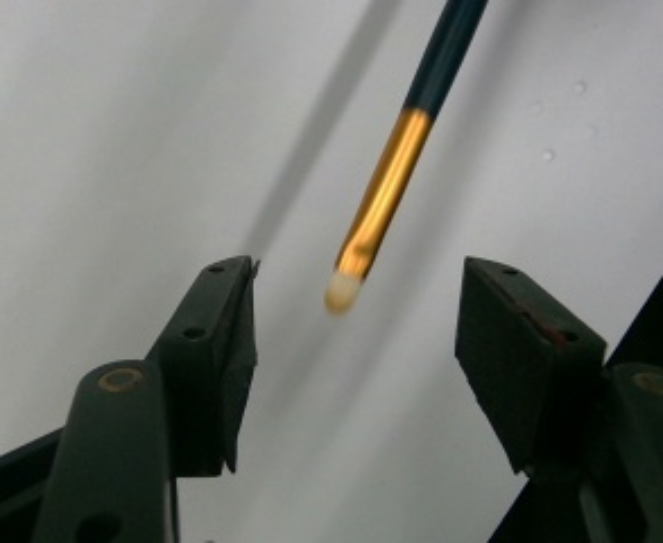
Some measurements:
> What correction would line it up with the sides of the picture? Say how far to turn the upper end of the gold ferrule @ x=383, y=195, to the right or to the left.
Turn it 22 deg left
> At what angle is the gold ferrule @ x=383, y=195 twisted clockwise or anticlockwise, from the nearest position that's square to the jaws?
20 deg clockwise
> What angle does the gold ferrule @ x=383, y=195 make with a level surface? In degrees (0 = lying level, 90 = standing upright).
6 deg
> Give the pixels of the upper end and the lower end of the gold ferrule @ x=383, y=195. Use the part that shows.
x=417, y=108 and x=351, y=276
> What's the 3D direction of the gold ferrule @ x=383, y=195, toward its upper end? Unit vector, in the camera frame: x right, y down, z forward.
x=0.35, y=-0.91, z=-0.21
